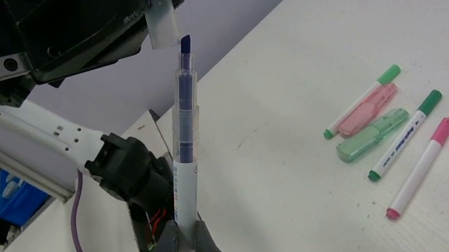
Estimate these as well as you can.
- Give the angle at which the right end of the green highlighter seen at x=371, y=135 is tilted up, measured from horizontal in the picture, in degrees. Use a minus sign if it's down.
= 36
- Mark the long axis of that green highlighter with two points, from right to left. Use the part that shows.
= x=405, y=110 and x=340, y=158
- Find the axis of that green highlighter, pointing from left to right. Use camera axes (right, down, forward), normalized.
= [0.78, -0.63, -0.05]
